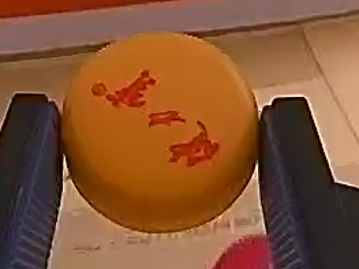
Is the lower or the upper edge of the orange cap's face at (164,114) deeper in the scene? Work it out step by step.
Normal (right, down, forward): (0.05, -0.41, -0.91)
Result: The upper edge.
